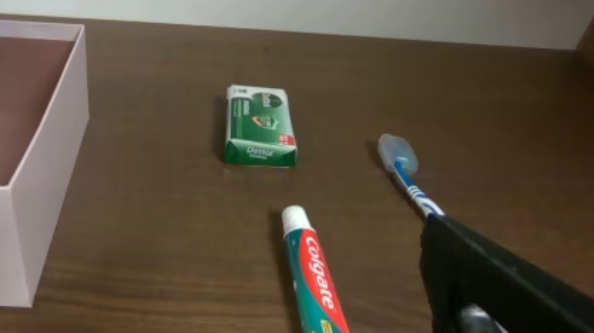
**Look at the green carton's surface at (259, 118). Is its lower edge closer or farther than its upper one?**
closer

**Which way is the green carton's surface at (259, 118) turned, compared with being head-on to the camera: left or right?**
right

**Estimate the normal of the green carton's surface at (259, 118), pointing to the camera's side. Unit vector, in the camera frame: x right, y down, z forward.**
[0.18, -0.74, -0.65]

